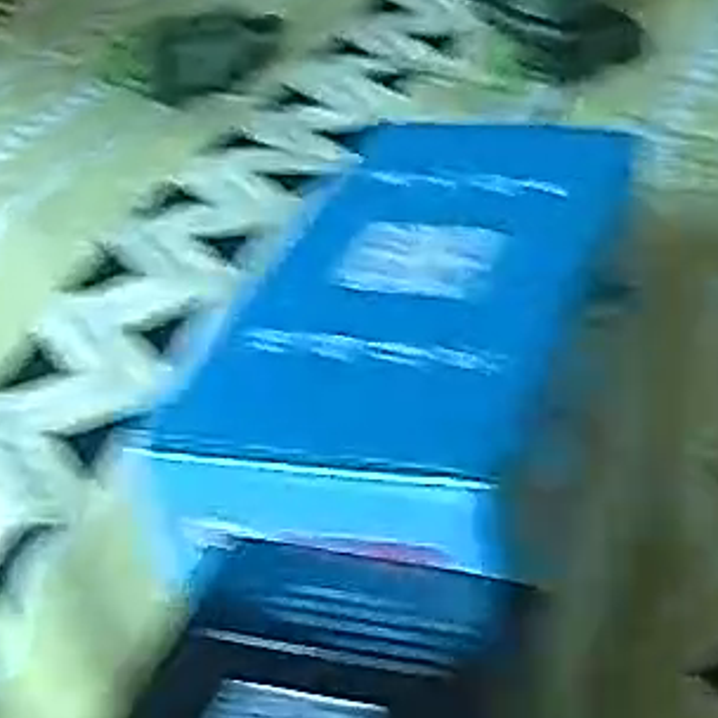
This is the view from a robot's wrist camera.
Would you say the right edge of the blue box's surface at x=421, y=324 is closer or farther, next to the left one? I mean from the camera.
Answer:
Closer.
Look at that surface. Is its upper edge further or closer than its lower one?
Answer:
Further.
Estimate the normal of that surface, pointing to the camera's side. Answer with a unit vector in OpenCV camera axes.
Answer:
[-0.13, -0.84, -0.52]
